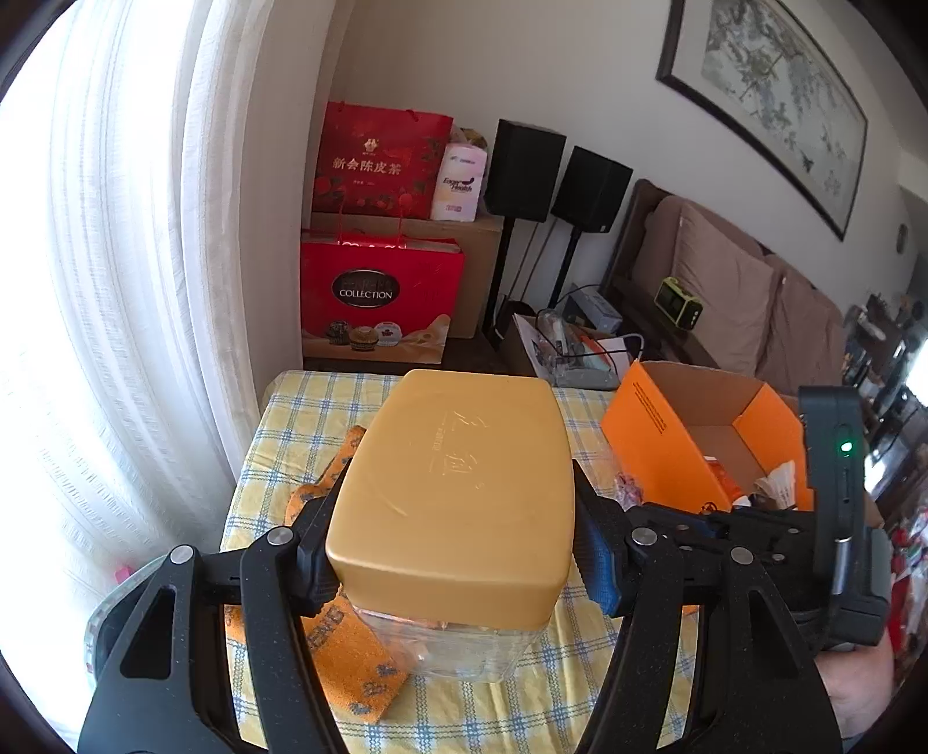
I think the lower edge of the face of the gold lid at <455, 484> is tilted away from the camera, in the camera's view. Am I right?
No.

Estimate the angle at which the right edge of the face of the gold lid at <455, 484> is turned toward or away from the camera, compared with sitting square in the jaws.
0 degrees.

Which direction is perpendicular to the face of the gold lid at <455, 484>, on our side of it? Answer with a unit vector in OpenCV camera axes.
[0.02, -0.83, -0.56]

